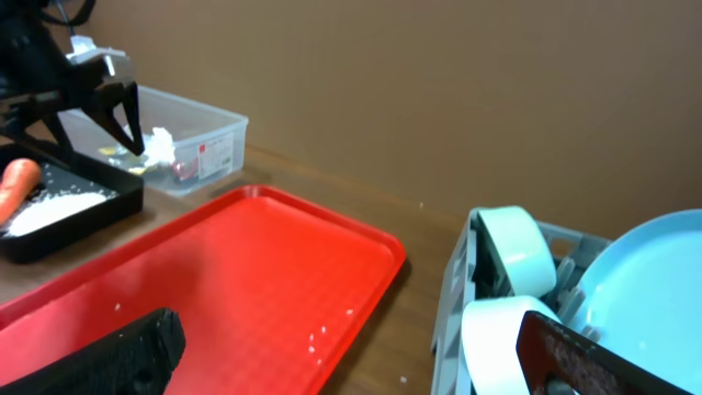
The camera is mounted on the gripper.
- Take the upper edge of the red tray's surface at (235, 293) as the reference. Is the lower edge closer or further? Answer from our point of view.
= closer
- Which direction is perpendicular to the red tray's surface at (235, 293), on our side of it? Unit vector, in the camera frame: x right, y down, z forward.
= x=0.13, y=-0.87, z=-0.48
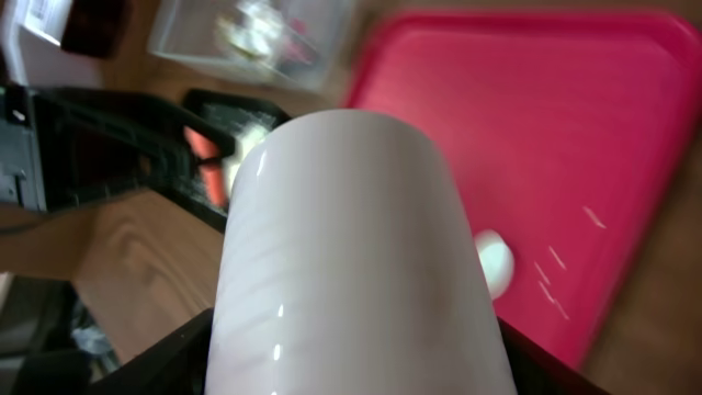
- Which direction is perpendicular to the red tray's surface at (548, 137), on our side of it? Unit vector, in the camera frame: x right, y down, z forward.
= x=-0.57, y=-0.20, z=-0.79
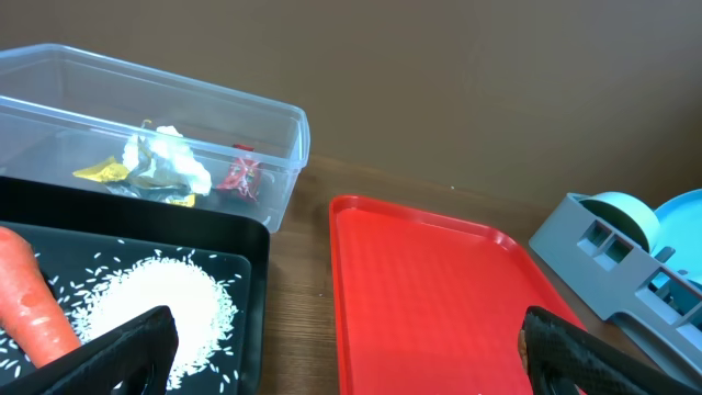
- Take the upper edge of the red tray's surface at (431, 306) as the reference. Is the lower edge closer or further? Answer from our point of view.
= closer
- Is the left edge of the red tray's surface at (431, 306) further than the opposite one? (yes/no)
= no
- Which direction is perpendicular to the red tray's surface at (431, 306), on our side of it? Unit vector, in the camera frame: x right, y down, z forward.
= x=0.30, y=-0.83, z=-0.47
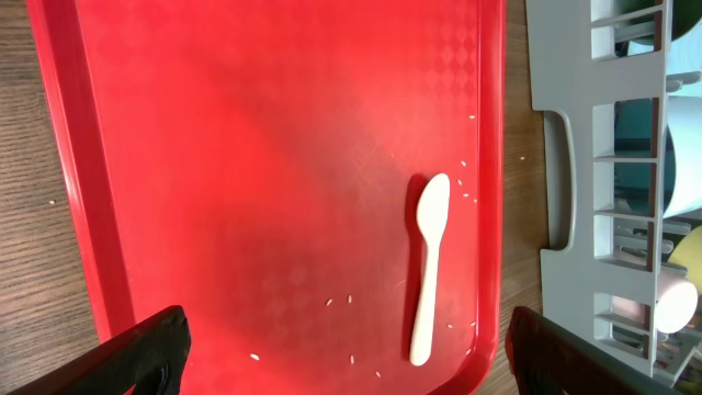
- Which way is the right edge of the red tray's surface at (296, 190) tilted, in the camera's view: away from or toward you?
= away from me
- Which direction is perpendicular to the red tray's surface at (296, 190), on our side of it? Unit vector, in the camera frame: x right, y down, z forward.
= x=0.54, y=0.12, z=-0.83
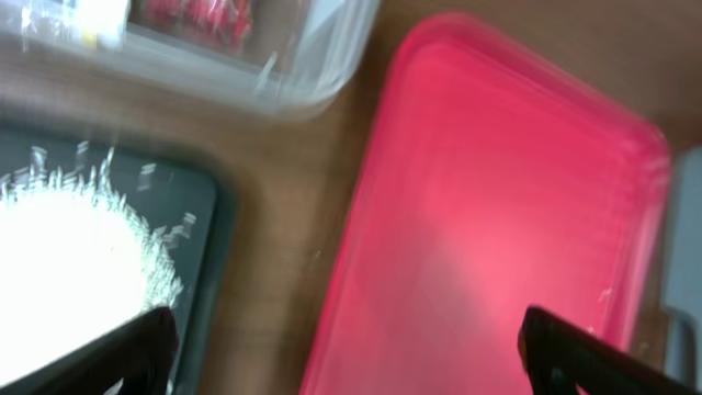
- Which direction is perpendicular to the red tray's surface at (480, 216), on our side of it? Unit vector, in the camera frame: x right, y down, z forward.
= x=0.35, y=0.05, z=-0.94
